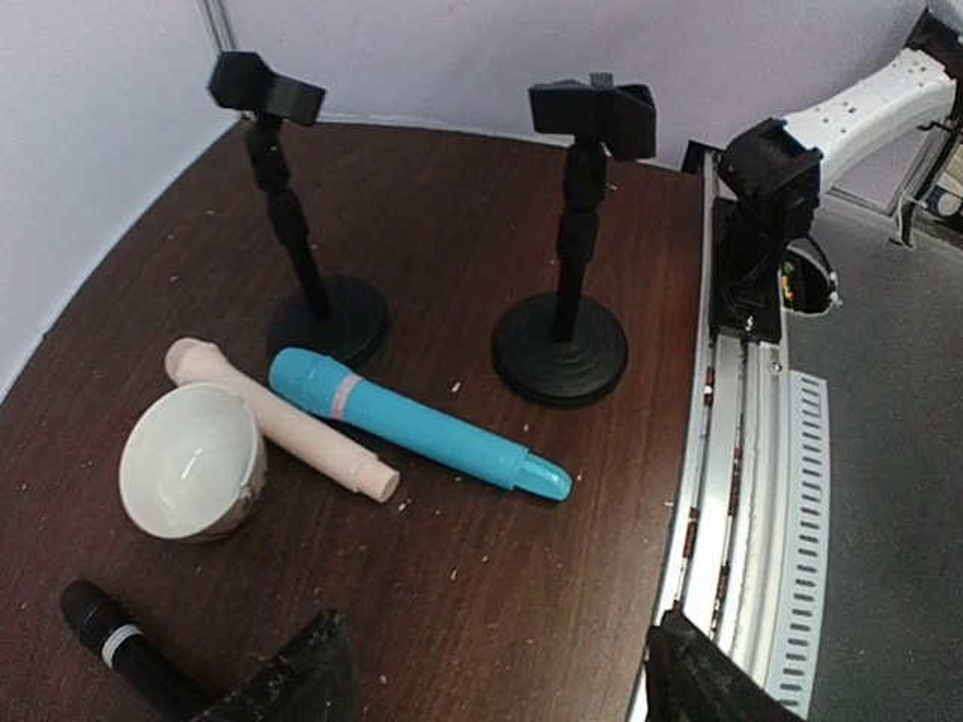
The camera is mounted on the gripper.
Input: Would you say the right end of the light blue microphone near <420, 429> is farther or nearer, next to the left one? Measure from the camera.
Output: Nearer
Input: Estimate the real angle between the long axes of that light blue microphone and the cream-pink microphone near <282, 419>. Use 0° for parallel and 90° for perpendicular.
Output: 9 degrees
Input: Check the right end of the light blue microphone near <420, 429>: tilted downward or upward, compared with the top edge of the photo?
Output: Down
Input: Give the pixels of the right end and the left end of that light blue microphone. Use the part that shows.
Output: <570, 490> and <273, 363>
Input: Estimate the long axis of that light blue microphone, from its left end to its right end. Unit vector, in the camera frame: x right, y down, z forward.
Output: [0.92, 0.35, -0.17]
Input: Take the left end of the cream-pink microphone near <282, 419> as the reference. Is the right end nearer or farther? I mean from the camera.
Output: Nearer
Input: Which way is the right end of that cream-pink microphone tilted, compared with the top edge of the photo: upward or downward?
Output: Down
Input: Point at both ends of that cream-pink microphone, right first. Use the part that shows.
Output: <391, 495> and <177, 338>
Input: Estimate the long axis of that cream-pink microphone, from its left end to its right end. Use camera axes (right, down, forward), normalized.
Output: [0.85, 0.46, -0.25]
